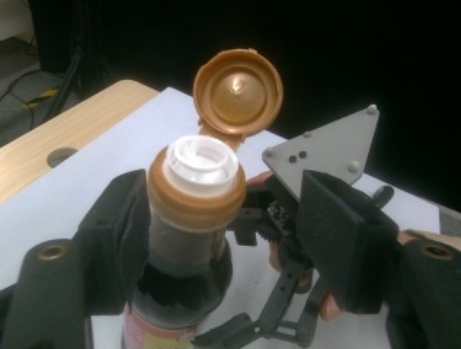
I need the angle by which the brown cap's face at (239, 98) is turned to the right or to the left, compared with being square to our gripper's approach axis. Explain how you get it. Normal (right, down, forward): (-0.09, -0.02, -1.00)
Fingers: (-0.11, -0.30, 0.95)
Result: Left by 13 degrees.
